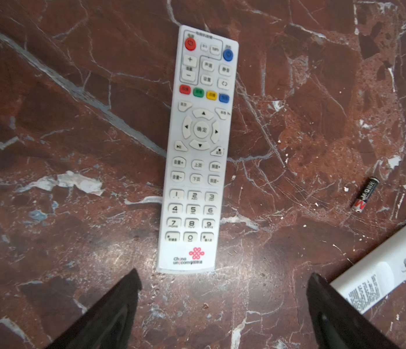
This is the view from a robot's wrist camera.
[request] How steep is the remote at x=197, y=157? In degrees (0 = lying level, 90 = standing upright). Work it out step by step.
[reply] Ends: lower x=186, y=274; upper x=209, y=30
Axis, upper to lower (right, down, forward): [-0.10, 0.99, 0.05]
Up: [0.17, 0.10, -0.98]
Result: 2 deg
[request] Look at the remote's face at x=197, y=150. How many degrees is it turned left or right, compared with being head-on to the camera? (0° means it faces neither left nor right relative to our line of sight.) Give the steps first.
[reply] Normal (right, down, forward): [0.18, 0.07, -0.98]
Result: 9 deg right
